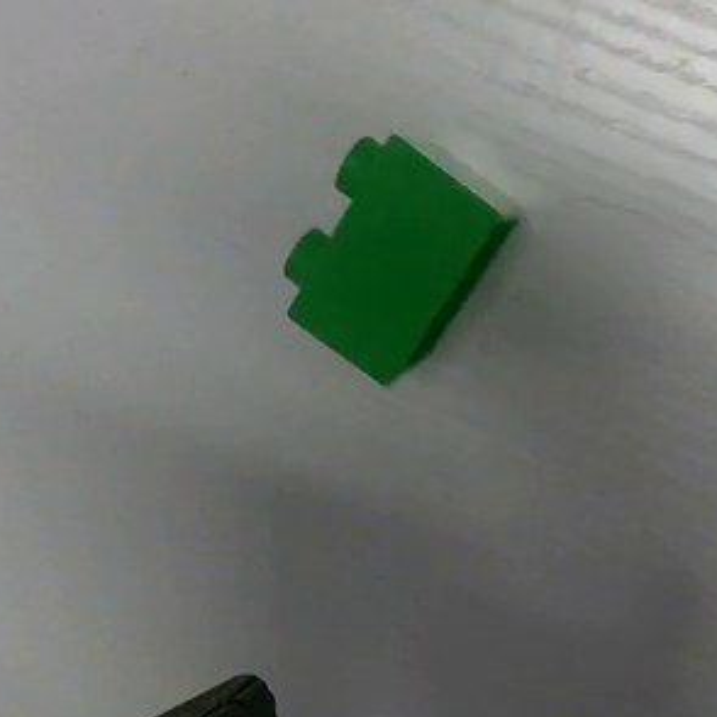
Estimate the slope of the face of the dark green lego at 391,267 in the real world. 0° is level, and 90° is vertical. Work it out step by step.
Normal (right, down, forward): [-0.29, 0.13, -0.95]
Up: [-0.27, 0.15, -0.95]
Result: 2°
